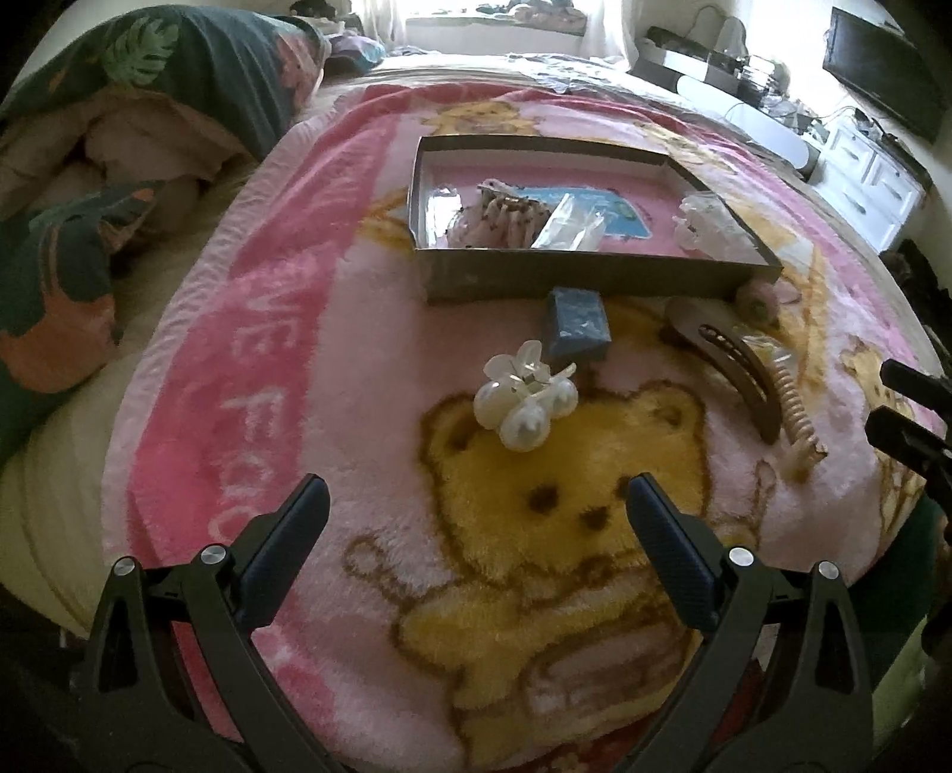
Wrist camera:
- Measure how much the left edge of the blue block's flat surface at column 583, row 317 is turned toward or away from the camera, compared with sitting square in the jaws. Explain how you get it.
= Normal (right, down, forward): [0.03, -0.56, -0.83]
Line between the fingertips: [1.00, 0.01, 0.01]
Result: toward the camera by 1°
